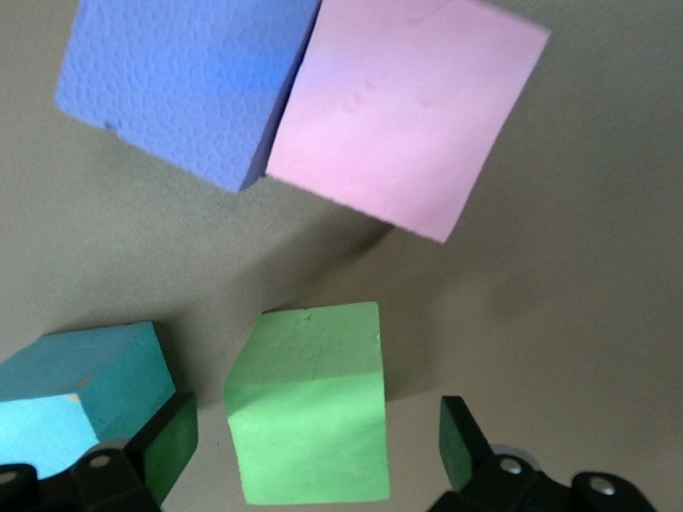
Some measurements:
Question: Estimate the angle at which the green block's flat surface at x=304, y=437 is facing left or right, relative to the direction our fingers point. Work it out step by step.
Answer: Normal (right, down, forward): [-0.04, 0.32, -0.95]
Fingers: [0.01, -0.08, 1.00]
Result: 2° left

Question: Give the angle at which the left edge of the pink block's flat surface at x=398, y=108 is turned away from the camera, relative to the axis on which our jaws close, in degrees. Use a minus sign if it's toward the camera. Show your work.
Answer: Normal (right, down, forward): [-0.06, 0.33, -0.94]
Line between the fingertips: [1.00, -0.02, -0.01]
Result: 3

